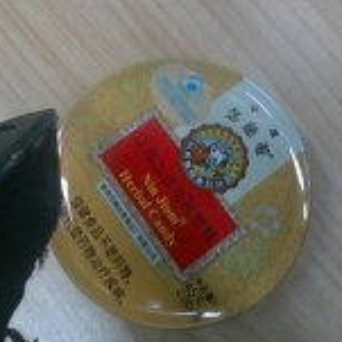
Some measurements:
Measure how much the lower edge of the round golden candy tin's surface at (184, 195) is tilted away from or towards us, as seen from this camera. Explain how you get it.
Normal (right, down, forward): x=0.01, y=-0.16, z=-0.99
Result: 7° towards
